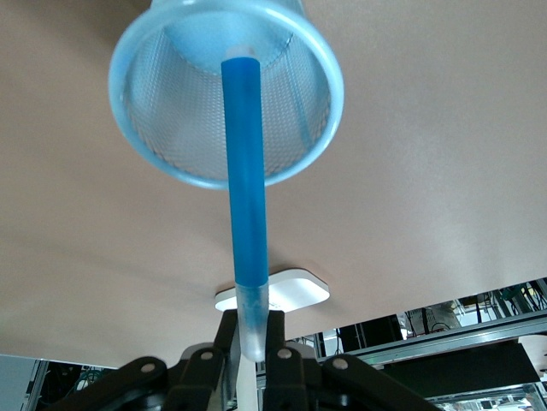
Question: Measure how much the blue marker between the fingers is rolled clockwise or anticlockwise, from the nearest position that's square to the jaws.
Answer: anticlockwise by 2°

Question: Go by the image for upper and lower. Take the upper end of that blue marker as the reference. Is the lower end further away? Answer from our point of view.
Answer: yes

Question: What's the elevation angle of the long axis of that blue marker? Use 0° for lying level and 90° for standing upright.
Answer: 37°

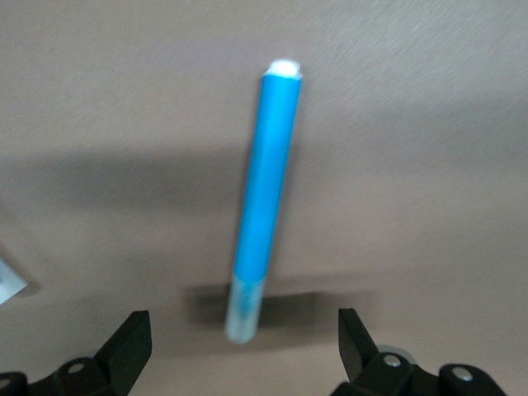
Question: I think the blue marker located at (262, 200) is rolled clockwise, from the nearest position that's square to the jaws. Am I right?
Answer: yes

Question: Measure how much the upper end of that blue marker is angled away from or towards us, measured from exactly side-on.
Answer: towards by 19°

